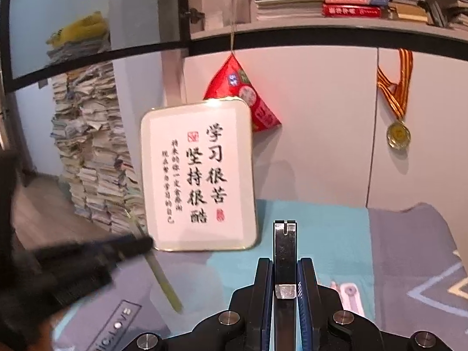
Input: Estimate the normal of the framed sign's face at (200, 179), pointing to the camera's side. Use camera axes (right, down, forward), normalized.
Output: [-0.16, 0.01, -0.99]
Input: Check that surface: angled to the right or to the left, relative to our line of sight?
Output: To the left.
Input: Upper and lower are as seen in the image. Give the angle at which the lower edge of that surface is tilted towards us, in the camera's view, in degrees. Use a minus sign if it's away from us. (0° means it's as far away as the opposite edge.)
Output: -2
